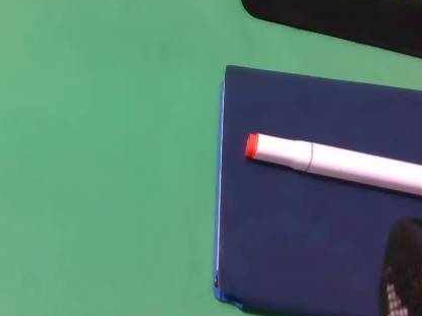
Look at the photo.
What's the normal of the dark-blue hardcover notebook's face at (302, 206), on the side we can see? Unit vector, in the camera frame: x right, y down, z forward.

[0.17, -0.43, -0.89]

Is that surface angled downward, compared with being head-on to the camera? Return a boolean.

False

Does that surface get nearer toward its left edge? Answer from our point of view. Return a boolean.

True

